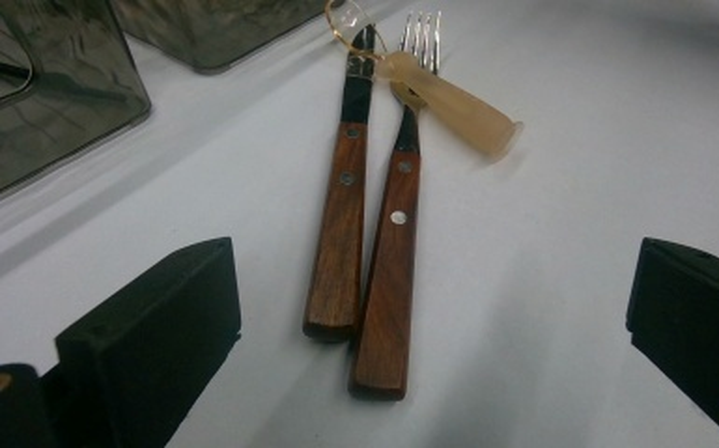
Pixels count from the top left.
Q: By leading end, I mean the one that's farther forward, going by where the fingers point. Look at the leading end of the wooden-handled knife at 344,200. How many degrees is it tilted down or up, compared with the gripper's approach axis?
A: up by 31°
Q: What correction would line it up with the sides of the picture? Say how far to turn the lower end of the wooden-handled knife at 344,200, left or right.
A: turn it right by 7°
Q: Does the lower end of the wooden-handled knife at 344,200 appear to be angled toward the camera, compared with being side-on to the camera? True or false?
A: true
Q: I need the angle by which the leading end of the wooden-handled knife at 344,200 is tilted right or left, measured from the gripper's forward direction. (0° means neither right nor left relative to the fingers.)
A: 0°
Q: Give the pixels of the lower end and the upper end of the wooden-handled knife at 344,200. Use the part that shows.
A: 328,341 and 361,54
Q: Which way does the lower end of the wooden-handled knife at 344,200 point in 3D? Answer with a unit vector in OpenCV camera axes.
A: x=-0.06, y=0.75, z=-0.65
